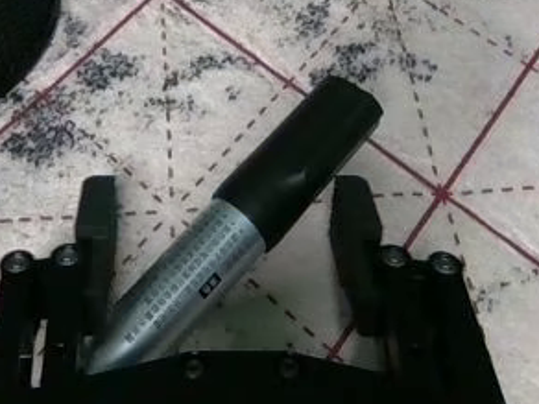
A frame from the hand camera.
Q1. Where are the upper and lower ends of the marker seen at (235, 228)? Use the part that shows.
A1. (362, 87) and (96, 382)

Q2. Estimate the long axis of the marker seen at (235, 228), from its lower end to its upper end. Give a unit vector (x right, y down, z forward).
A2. (0.65, -0.70, 0.29)

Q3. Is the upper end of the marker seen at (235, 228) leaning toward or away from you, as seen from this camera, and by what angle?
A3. 15° away

